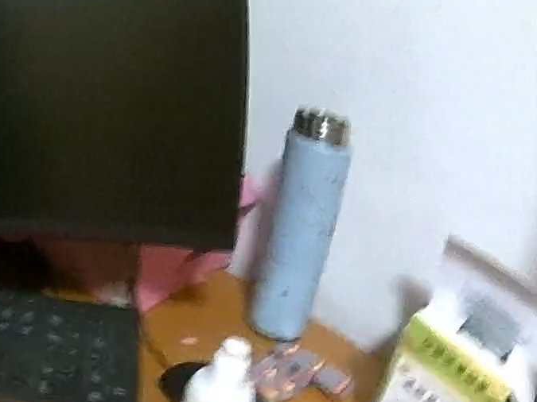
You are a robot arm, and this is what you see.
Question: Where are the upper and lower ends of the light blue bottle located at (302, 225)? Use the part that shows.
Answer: (323, 110) and (272, 338)

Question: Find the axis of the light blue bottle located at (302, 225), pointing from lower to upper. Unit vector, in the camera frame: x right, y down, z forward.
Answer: (0.22, -0.93, -0.29)

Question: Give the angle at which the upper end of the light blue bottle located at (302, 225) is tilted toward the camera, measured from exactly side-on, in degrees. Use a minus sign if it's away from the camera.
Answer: 19

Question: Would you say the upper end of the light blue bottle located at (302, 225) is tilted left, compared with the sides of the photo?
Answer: No

